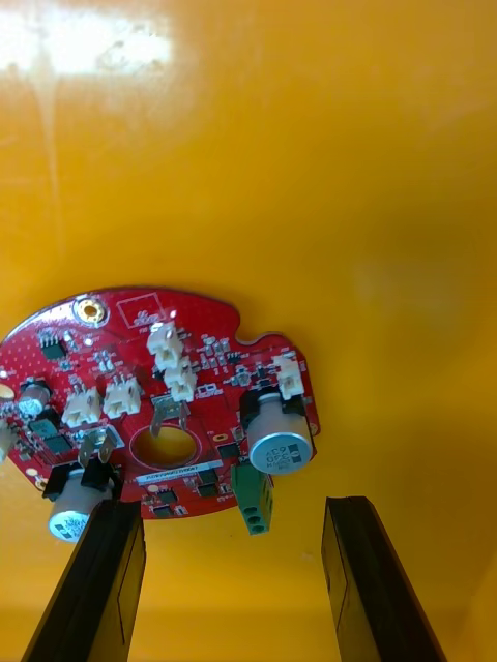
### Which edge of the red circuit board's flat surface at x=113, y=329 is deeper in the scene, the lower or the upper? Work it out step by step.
Normal (right, down, forward): (0.07, 0.50, -0.86)
Result: Lower

